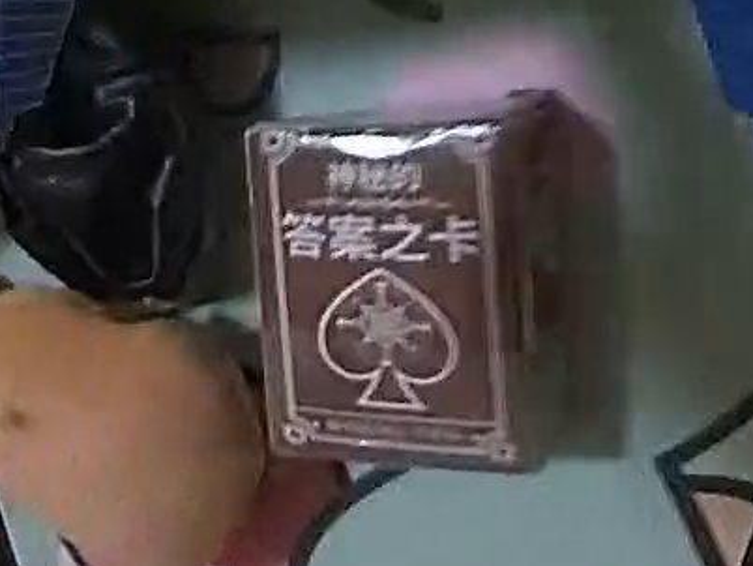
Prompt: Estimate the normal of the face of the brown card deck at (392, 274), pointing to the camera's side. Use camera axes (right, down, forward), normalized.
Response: x=-0.41, y=0.27, z=-0.87

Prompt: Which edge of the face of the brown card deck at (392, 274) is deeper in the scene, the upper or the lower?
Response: The lower edge.

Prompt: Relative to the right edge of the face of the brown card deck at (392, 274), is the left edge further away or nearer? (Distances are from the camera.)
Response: Further away.

